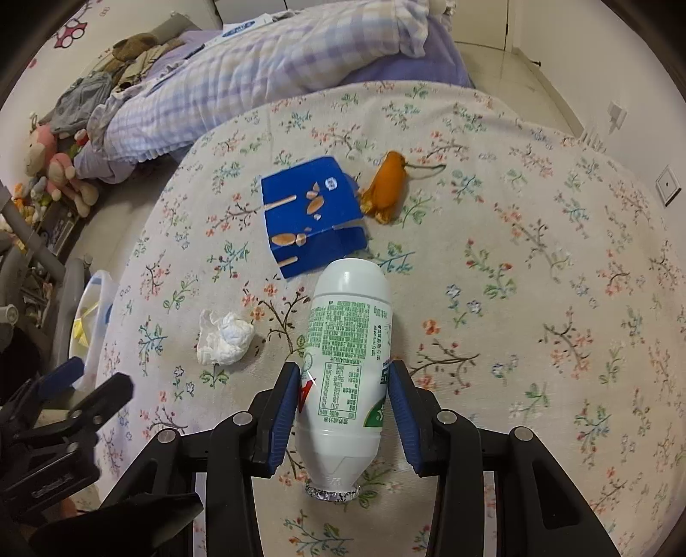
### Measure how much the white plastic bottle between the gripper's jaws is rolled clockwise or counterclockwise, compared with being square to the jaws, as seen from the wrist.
7 deg clockwise

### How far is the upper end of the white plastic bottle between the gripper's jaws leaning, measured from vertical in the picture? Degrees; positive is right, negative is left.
6

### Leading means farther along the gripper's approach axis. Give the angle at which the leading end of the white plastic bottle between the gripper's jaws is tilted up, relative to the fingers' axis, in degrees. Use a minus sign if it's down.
55

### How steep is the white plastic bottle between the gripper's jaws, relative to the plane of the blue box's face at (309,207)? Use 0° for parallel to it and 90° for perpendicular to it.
2 deg

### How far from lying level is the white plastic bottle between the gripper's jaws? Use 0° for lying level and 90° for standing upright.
1 deg

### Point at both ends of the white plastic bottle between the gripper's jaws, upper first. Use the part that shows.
(357,258) and (330,501)

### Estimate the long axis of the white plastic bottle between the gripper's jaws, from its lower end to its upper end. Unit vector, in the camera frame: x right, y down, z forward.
(0.11, -0.90, 0.43)

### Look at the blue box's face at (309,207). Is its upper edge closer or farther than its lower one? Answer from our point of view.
Farther

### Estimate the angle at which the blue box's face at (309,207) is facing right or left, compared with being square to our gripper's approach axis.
11 deg left

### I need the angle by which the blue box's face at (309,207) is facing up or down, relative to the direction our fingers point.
38 deg up

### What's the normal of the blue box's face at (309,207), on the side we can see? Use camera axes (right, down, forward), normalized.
(-0.16, -0.47, -0.87)

